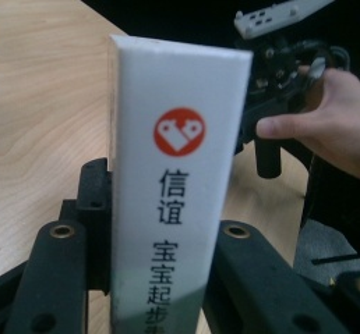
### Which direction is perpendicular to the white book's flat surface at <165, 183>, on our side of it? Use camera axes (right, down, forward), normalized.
x=0.20, y=0.40, z=-0.89

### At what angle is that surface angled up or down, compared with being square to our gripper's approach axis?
Down by 5 degrees.

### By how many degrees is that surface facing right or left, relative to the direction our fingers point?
Left by 2 degrees.

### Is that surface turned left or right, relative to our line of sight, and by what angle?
Right by 10 degrees.

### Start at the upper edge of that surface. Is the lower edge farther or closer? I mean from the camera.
Farther.

